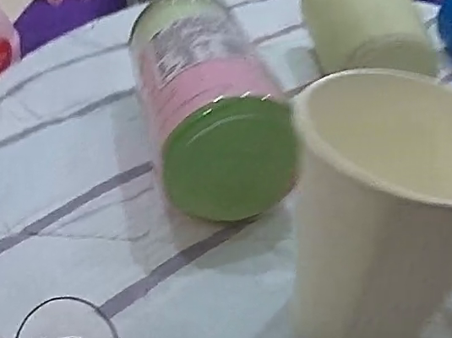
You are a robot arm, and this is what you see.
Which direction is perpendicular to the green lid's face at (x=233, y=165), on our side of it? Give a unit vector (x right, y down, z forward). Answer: [0.24, 0.58, -0.78]
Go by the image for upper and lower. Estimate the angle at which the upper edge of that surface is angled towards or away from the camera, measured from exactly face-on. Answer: 36 deg towards
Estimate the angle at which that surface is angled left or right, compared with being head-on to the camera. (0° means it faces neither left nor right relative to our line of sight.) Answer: 18 deg right
